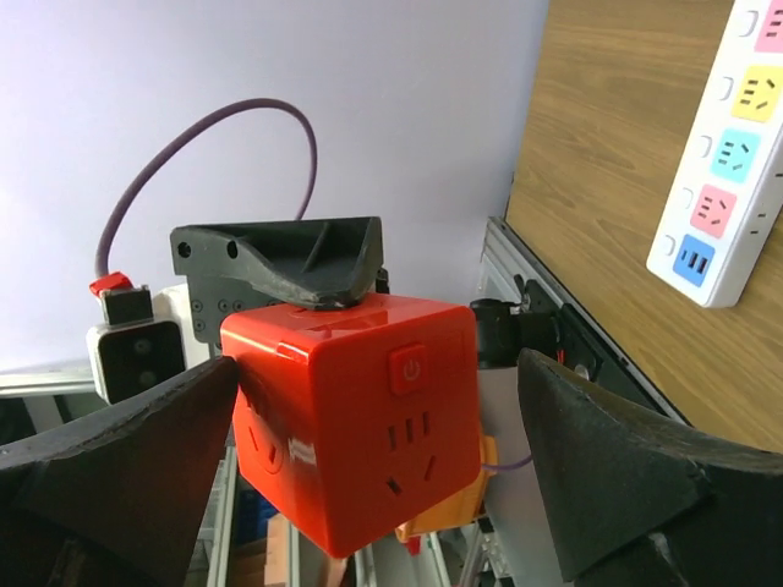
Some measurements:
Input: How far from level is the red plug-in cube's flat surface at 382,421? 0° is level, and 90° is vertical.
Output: 68°
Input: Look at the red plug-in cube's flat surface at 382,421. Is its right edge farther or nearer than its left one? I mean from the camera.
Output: Farther
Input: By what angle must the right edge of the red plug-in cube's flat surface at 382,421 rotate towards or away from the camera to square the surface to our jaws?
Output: Turn it towards the camera by 34°
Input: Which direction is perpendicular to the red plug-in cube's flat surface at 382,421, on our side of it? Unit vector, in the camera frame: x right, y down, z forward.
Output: (0.55, 0.05, -0.83)
